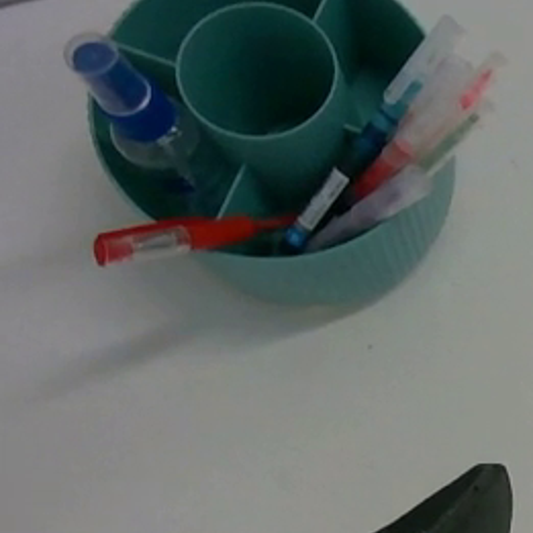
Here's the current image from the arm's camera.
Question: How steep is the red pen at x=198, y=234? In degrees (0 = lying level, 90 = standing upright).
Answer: 47°

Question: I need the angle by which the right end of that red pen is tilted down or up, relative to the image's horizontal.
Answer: 8° up

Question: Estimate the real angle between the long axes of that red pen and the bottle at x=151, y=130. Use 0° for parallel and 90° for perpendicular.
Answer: 45°

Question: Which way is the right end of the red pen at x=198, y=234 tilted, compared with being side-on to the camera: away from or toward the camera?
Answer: Away

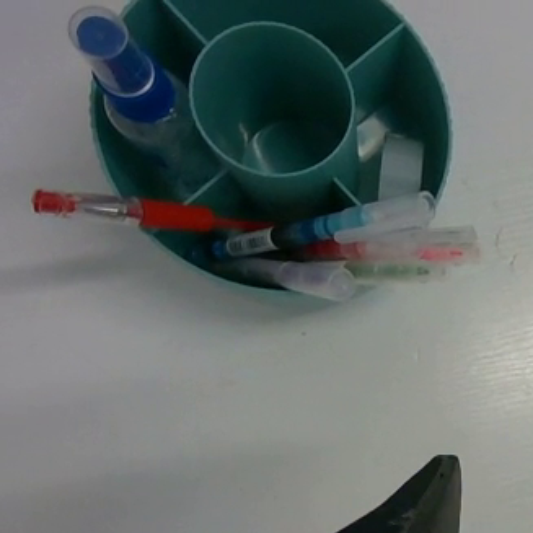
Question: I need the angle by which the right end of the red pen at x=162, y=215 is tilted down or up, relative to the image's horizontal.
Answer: 8° down

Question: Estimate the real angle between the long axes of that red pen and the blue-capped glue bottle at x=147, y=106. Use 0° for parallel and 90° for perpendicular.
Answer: 42°

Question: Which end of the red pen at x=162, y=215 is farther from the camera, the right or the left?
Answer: Right

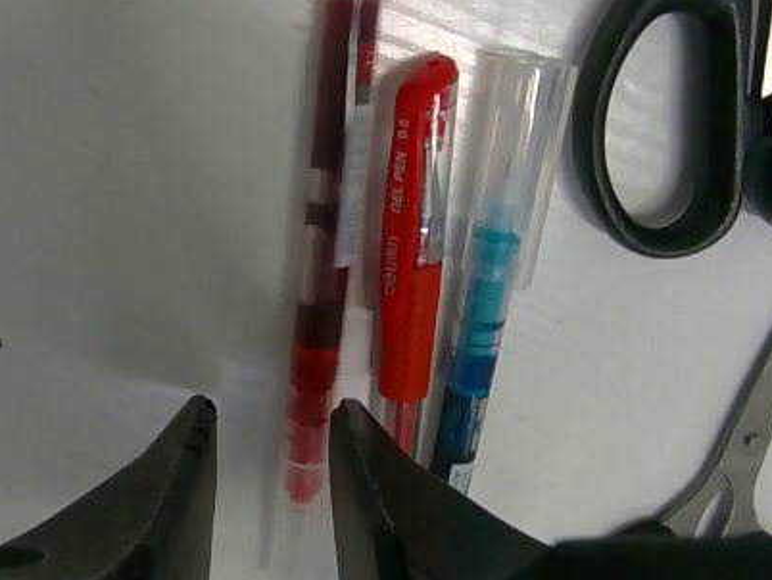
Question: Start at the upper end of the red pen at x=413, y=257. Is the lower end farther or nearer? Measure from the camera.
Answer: Farther

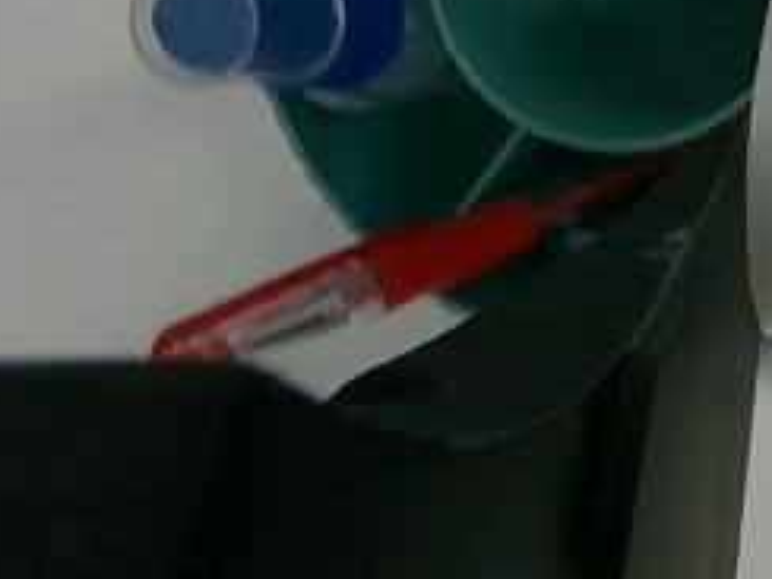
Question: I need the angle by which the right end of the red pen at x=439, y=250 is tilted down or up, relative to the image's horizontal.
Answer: 21° up

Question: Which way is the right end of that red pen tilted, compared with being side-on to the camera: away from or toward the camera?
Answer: Away

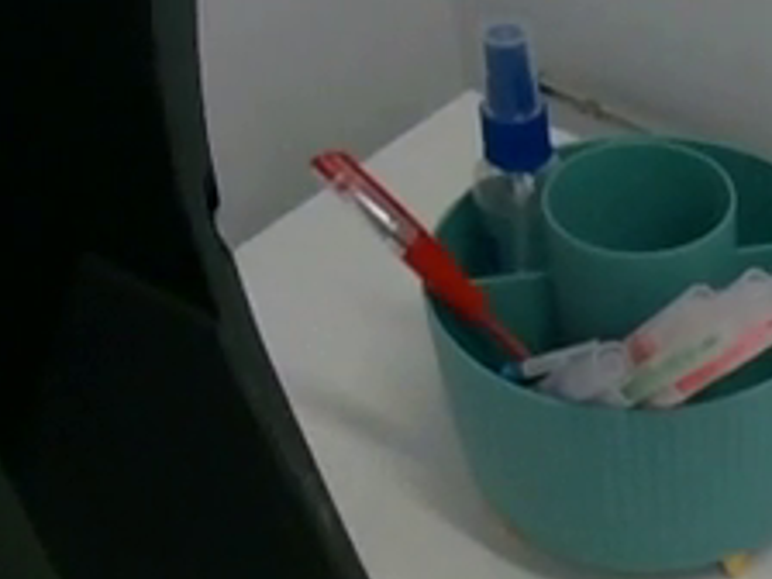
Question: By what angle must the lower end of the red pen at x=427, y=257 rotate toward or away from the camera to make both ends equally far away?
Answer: Turn it 5° toward the camera

